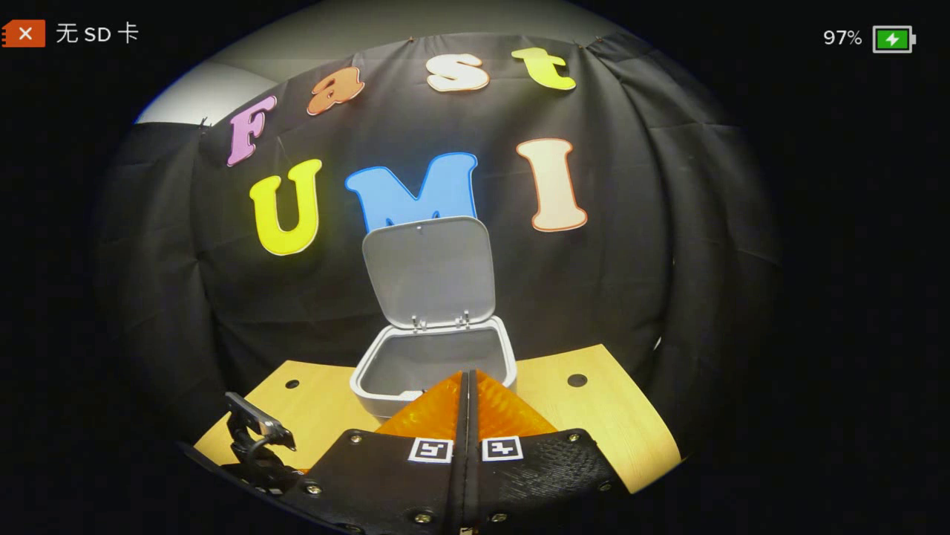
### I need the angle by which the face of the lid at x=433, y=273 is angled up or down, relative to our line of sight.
23° down

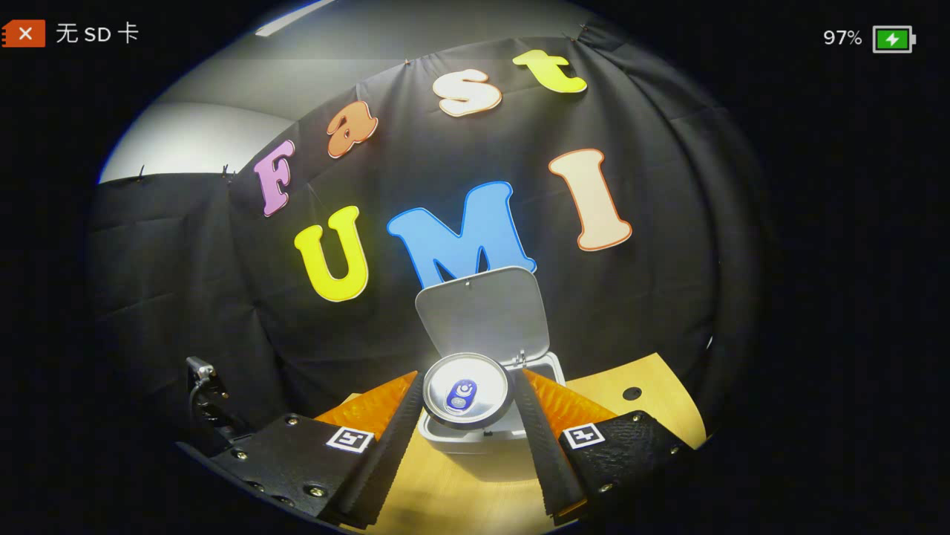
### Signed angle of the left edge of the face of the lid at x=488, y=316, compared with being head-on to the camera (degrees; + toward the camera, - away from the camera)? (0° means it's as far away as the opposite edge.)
-1

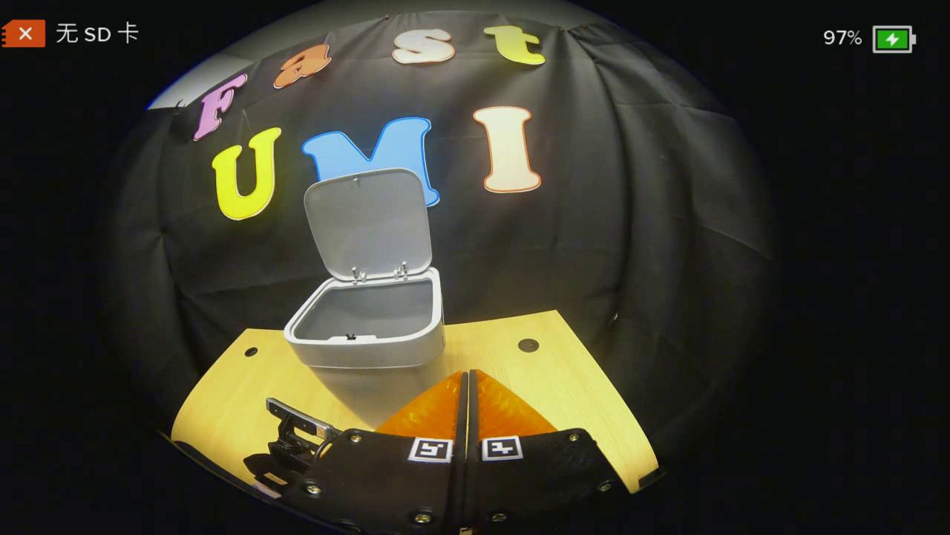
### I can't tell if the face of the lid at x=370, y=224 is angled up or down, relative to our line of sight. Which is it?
down

